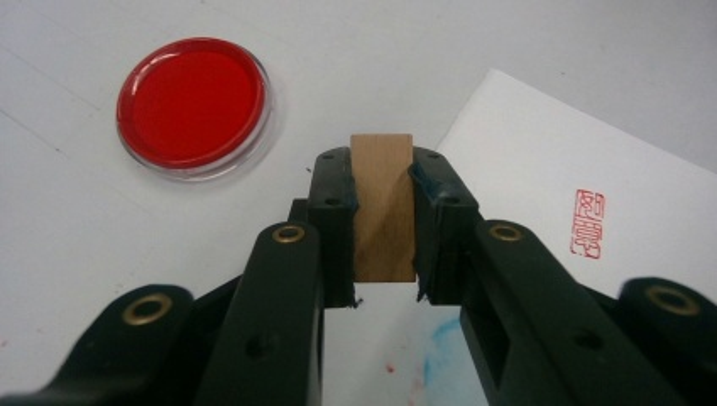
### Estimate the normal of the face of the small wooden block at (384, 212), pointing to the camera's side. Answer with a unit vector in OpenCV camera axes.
x=0.02, y=0.00, z=-1.00

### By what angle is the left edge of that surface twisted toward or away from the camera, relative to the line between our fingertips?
toward by 1°

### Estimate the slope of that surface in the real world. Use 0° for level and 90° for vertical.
19°

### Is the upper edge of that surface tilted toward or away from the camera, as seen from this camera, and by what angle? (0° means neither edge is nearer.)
toward by 2°

